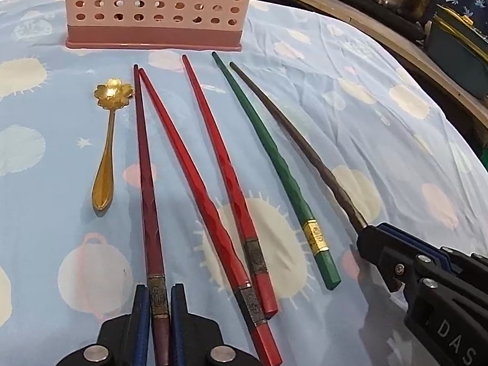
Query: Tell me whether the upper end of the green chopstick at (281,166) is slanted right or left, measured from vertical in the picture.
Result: Left.
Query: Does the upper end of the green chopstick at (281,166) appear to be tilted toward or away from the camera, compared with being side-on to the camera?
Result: Away.
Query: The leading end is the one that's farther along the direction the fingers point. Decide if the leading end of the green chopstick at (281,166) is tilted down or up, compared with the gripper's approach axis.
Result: Up.
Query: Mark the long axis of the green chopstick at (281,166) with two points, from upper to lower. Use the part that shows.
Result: (212,52) and (335,288)
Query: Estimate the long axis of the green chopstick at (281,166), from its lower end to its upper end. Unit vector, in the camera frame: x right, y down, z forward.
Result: [-0.31, -0.75, 0.58]
